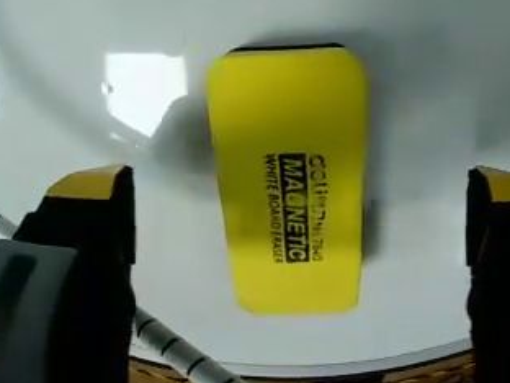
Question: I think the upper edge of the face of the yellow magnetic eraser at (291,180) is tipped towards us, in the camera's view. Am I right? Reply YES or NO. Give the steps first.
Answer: Normal (right, down, forward): x=-0.12, y=0.47, z=-0.88
Result: YES

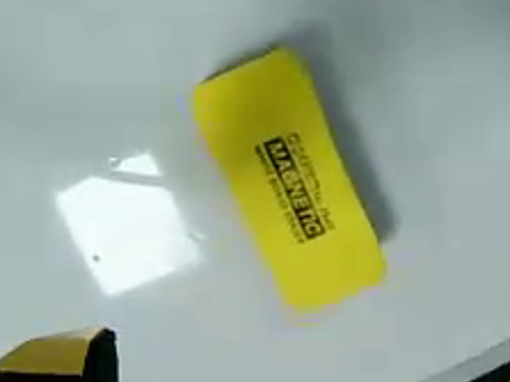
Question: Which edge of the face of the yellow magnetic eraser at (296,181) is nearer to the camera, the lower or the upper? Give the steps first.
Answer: Normal (right, down, forward): x=-0.07, y=0.27, z=-0.96
Result: the upper edge

